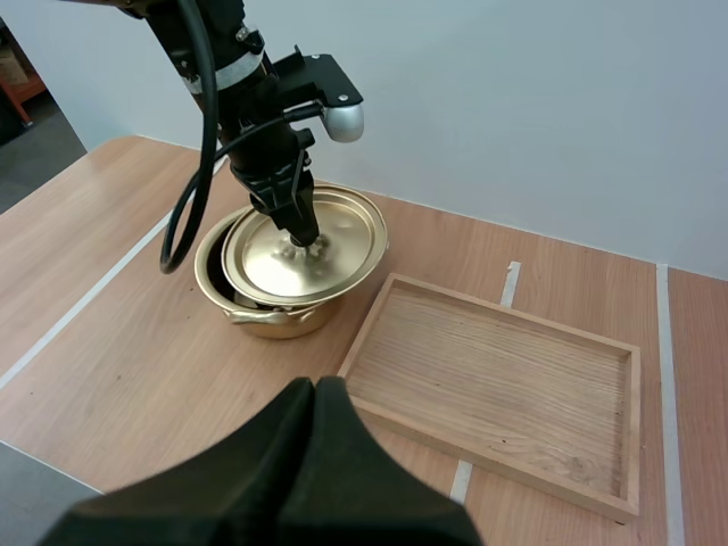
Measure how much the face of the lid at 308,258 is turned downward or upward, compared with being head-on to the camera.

43° up

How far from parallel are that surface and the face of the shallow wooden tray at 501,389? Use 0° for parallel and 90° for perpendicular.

1°

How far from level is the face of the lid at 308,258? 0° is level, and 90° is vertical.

2°

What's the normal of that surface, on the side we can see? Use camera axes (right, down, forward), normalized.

x=-0.05, y=-0.66, z=-0.75

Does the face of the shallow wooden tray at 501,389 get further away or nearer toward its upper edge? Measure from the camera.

further away

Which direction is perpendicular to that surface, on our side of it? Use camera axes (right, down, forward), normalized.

x=-0.02, y=-0.66, z=-0.75

